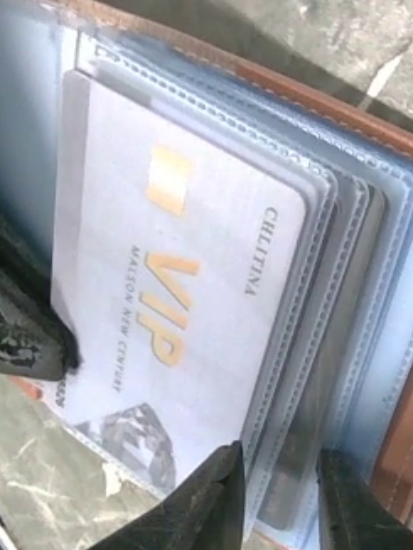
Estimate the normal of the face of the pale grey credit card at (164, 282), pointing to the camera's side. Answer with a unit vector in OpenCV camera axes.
x=-0.63, y=0.31, z=-0.71
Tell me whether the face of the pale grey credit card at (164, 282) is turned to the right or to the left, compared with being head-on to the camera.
left
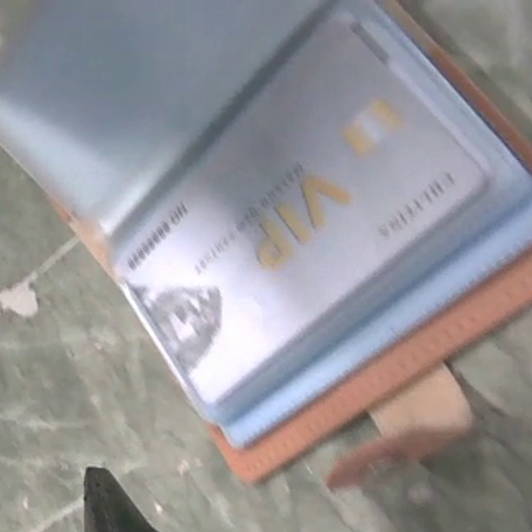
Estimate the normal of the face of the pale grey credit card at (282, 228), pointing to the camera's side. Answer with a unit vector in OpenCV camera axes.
x=-0.46, y=-0.06, z=-0.88
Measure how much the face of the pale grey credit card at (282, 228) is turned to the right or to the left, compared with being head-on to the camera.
27 degrees left
